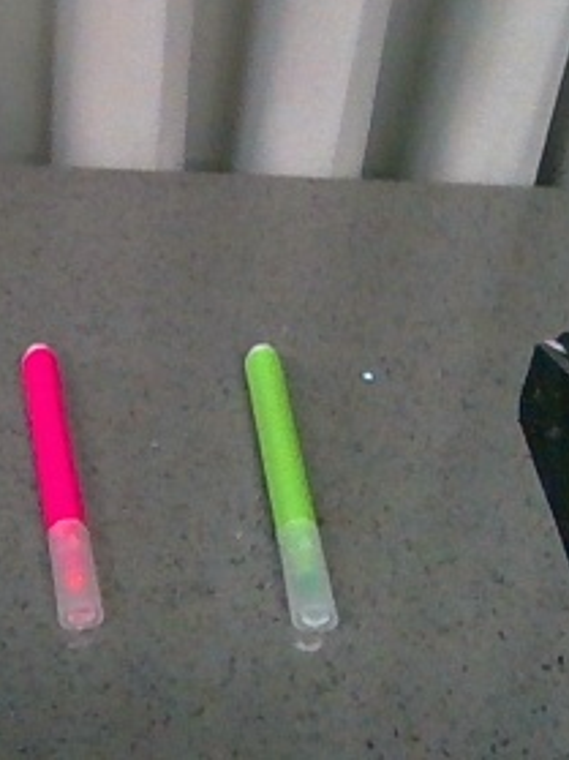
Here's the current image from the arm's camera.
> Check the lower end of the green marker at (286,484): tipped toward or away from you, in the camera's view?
toward
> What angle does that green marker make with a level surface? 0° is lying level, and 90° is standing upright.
1 deg
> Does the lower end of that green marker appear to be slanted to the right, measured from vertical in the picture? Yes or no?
yes
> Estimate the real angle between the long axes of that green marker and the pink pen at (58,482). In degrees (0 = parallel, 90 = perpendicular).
9 deg
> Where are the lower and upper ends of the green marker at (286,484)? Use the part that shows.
(317,633) and (258,346)
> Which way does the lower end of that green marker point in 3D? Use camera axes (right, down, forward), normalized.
(0.14, 0.70, -0.70)
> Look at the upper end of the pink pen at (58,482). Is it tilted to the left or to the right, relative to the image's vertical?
left
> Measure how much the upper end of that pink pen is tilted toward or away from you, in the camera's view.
away by 41 deg
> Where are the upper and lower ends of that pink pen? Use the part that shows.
(34,344) and (84,630)
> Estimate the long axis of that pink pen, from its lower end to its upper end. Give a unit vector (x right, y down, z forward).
(-0.28, -0.68, 0.67)
